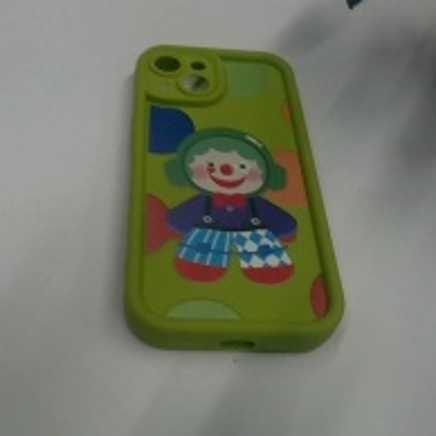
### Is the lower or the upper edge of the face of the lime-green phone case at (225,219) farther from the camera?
upper

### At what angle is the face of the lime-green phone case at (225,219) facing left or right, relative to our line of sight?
12° right

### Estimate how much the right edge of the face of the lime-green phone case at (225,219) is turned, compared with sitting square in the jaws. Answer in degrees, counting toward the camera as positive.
-5

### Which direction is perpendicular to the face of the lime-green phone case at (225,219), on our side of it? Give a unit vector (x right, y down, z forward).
x=0.15, y=-0.60, z=-0.78

